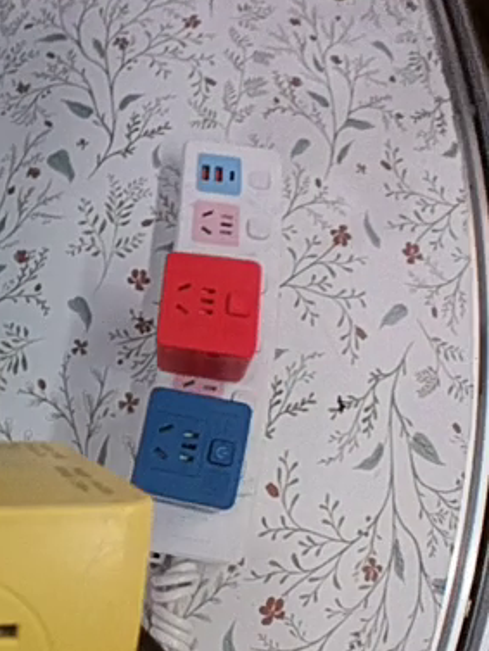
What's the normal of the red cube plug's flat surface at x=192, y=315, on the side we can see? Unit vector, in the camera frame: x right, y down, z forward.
[0.12, -0.32, -0.94]
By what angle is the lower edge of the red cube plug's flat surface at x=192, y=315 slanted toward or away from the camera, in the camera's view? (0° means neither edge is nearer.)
19° toward the camera.
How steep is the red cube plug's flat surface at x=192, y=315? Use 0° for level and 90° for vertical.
3°.
